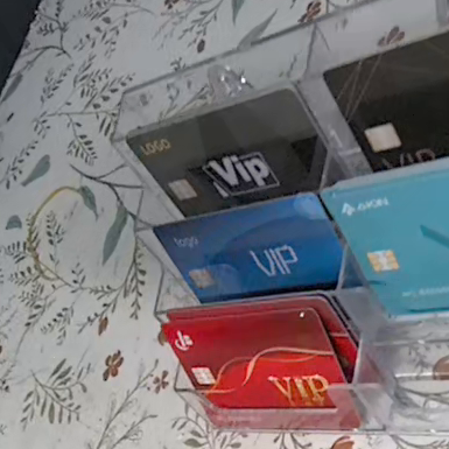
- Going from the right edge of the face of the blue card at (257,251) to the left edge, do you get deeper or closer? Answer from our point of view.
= Deeper.
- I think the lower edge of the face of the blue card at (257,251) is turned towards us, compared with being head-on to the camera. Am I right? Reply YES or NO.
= NO
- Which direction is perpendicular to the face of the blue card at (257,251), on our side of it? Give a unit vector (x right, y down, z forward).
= x=-0.46, y=0.62, z=-0.64
